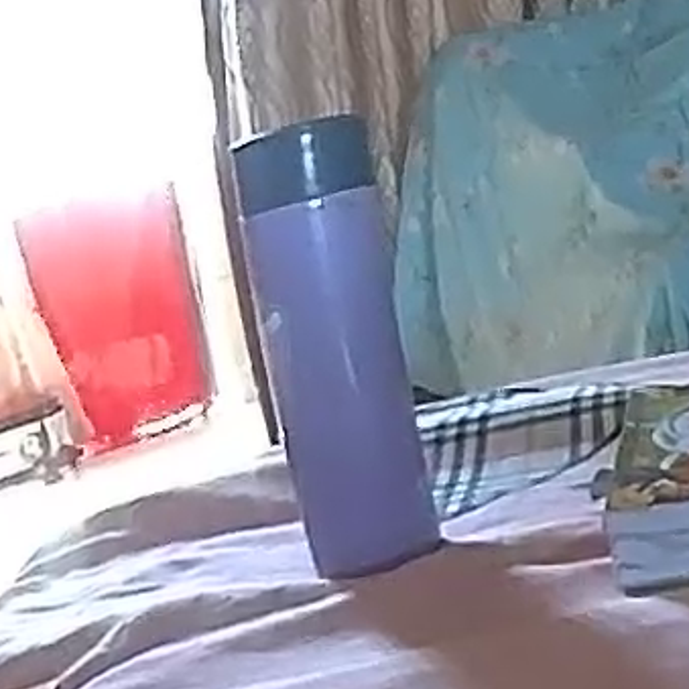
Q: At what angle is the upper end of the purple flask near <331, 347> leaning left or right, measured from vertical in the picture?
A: 10 degrees left
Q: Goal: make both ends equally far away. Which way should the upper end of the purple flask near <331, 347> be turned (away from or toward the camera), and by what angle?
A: turn it 6 degrees away from the camera
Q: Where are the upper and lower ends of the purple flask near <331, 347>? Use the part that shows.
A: <298, 122> and <379, 570>
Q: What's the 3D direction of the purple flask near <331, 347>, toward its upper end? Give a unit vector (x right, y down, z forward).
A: [-0.21, -0.97, -0.10]
